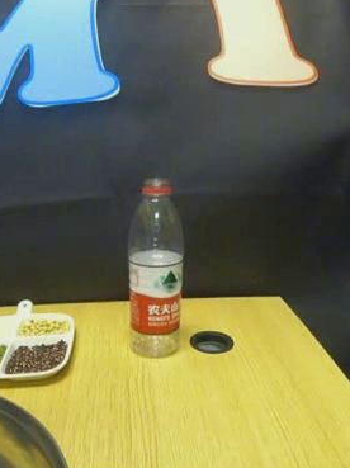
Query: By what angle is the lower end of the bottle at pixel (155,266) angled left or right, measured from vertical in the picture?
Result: 0 degrees
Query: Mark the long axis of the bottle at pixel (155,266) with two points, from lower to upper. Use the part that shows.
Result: (154,355) and (155,178)
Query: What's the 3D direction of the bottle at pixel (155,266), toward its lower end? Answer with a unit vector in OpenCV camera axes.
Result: x=-0.02, y=1.00, z=0.05
